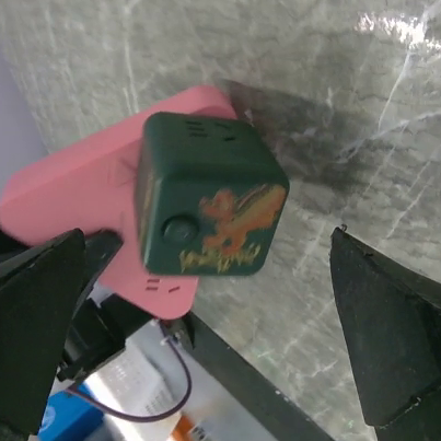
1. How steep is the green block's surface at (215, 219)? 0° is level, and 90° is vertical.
59 degrees
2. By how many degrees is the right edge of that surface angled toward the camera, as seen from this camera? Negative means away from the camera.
-11
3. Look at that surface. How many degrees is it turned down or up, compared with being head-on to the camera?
Down by 37 degrees
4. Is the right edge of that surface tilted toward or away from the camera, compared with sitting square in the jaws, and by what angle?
Away by 10 degrees
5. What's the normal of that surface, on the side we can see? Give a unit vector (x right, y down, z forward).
x=0.17, y=0.60, z=-0.79
